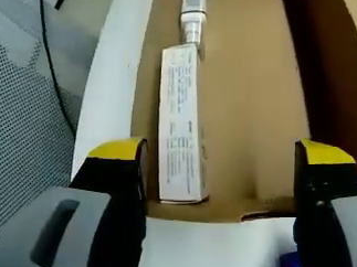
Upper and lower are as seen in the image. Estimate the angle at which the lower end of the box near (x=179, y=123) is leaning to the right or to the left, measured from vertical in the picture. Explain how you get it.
Ends: lower (x=183, y=202); upper (x=178, y=44)
Result: 2° to the right

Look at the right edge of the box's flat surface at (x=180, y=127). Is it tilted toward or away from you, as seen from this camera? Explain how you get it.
Normal (right, down, forward): (-0.23, -0.20, -0.95)
Result: toward me

